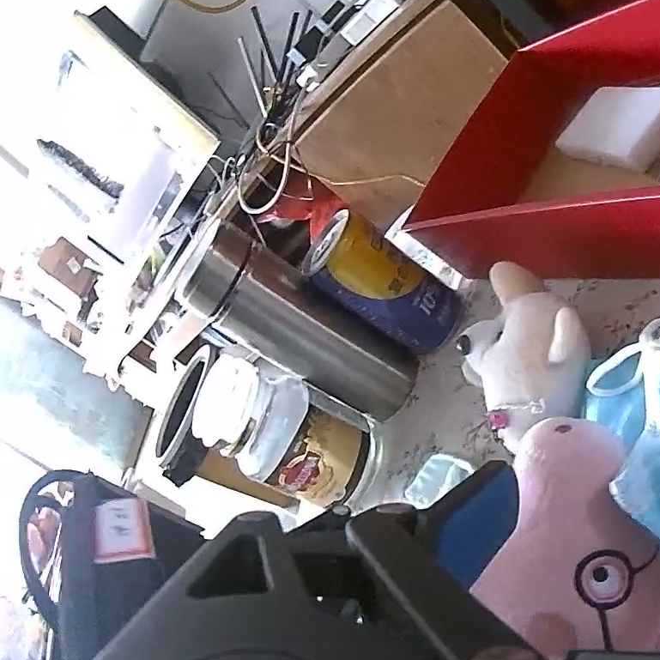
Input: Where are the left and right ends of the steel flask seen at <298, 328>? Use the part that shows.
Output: <196, 249> and <404, 402>
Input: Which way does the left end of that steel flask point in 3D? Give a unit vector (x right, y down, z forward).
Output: [-0.77, -0.53, -0.35]
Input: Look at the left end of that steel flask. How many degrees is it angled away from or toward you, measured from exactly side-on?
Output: toward by 19°
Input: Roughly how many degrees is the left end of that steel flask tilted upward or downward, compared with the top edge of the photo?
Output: up by 36°
